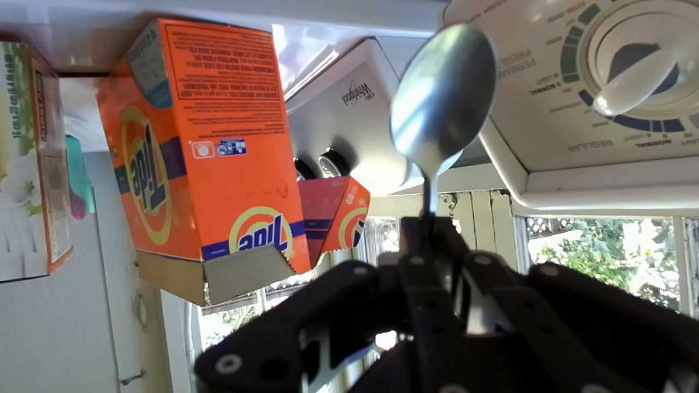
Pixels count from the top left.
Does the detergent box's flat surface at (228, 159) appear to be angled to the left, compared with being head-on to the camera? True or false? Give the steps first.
Normal (right, down, forward): [0.67, -0.04, -0.74]
Result: false

